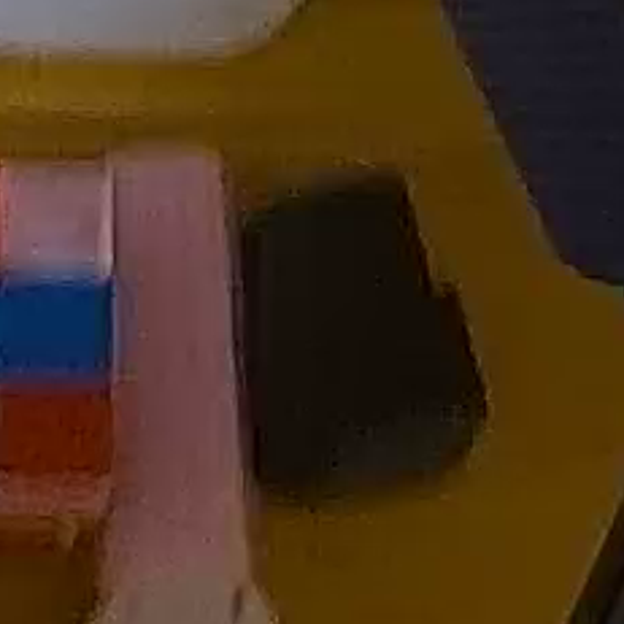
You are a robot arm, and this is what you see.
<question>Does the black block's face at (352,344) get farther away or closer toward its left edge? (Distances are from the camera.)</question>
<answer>closer</answer>
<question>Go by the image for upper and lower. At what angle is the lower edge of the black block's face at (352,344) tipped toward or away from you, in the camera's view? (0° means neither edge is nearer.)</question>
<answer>19° toward</answer>
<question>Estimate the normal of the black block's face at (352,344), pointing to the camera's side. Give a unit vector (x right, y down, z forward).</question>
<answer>x=0.17, y=-0.34, z=-0.93</answer>
